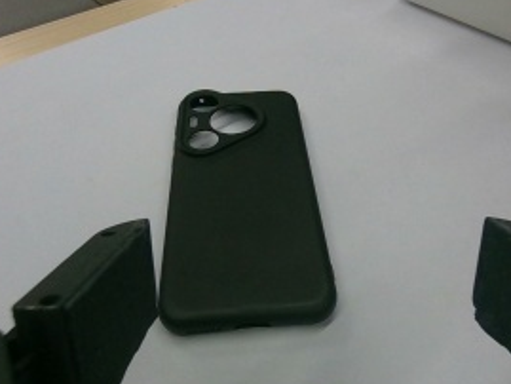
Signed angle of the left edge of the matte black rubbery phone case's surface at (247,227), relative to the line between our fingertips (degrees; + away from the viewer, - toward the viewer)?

-1

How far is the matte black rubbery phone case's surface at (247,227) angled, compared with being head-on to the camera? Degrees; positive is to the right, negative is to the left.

-4

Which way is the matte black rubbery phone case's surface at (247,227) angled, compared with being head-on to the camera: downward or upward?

up

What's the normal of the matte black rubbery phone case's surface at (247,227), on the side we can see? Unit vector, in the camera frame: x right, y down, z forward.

x=-0.03, y=-0.69, z=-0.72

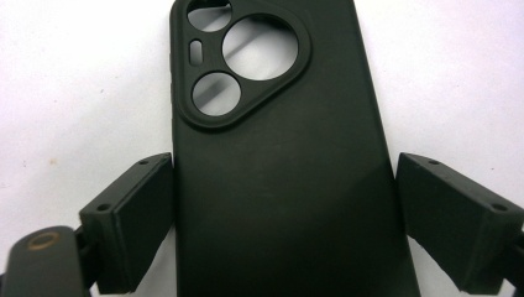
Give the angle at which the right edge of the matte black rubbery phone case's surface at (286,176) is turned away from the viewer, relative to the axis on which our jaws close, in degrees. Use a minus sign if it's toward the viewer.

0

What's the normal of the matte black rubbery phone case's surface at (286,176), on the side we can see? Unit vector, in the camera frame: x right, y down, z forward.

x=0.00, y=-0.21, z=-0.98

